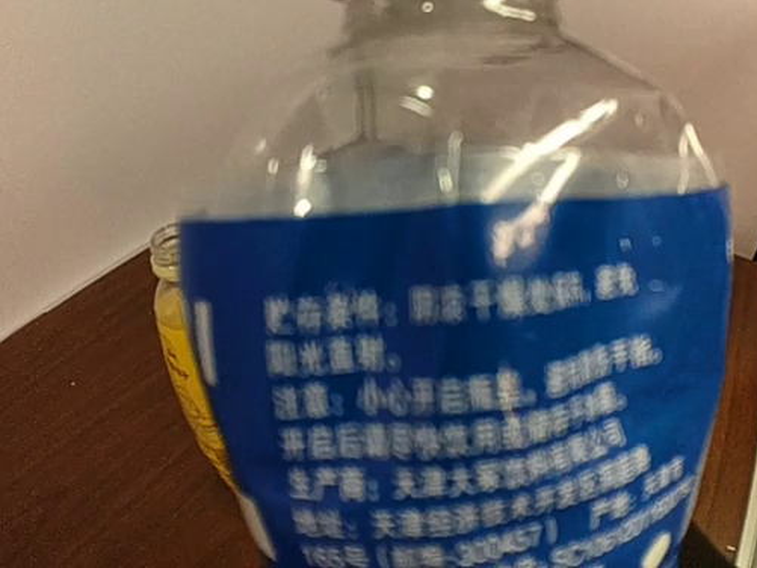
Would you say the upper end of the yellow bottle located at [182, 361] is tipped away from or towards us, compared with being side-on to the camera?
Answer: Towards
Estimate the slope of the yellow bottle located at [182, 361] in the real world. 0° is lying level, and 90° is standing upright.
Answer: 80°
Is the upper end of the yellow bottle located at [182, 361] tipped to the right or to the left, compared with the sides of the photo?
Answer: Left
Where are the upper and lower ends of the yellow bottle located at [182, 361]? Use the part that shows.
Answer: [153, 228] and [226, 490]
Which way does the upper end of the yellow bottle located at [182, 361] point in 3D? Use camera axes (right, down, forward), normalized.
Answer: x=0.00, y=-0.86, z=-0.50
